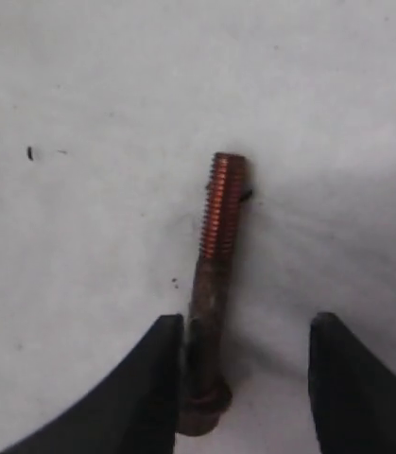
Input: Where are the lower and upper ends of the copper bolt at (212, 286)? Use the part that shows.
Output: (193, 436) and (228, 153)
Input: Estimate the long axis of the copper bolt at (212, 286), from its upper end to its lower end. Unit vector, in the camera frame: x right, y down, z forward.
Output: [-0.10, 0.96, 0.25]
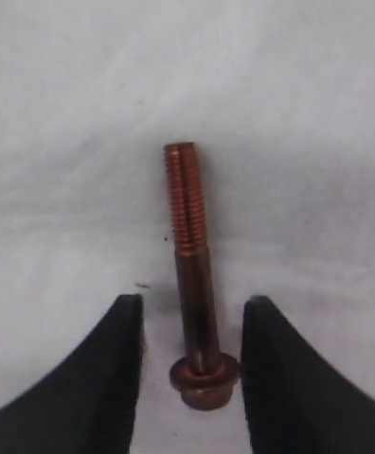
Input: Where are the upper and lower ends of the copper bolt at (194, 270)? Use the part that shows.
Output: (179, 143) and (210, 409)
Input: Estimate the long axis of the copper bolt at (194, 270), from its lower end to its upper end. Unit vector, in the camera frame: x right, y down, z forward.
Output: [-0.12, -0.97, -0.23]
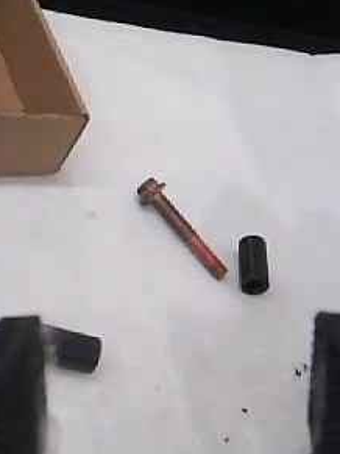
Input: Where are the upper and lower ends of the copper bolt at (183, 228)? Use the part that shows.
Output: (143, 182) and (223, 275)
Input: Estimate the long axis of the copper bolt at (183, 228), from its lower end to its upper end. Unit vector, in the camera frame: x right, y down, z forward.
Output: [-0.65, -0.75, 0.12]
